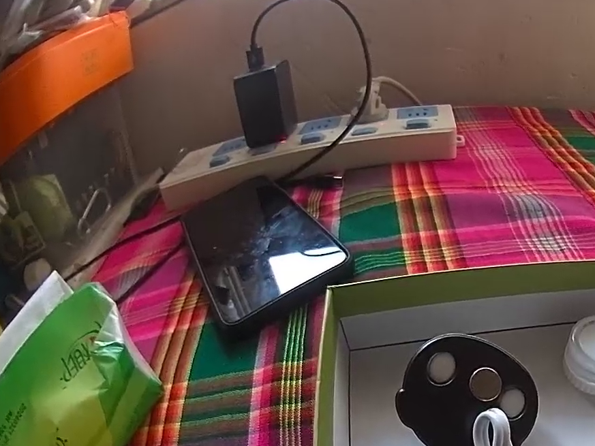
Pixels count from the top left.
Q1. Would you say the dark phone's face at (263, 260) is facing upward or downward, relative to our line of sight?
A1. Upward

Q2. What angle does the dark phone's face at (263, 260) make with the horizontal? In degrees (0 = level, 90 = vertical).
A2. 1 deg

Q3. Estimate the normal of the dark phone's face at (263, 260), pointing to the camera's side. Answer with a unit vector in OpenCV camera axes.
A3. x=-0.25, y=-0.84, z=-0.49

